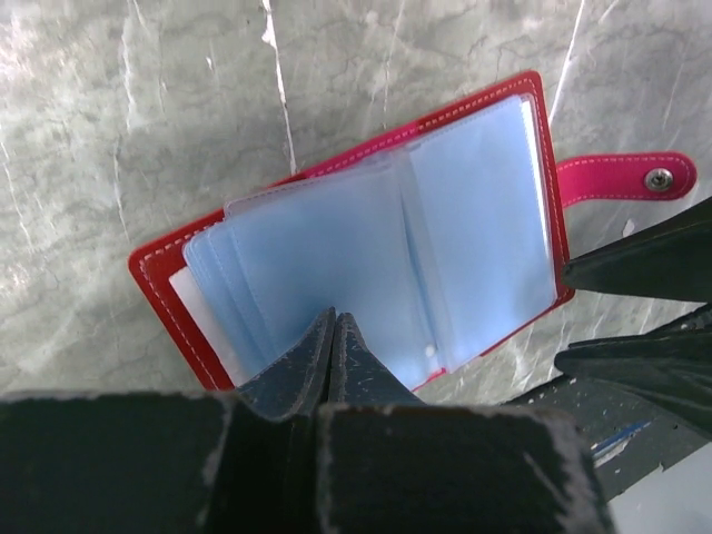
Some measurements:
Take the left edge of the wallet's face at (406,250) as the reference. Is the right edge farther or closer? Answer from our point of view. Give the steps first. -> Normal (right, down, forward): (0.43, 0.26, -0.86)
Result: Farther.
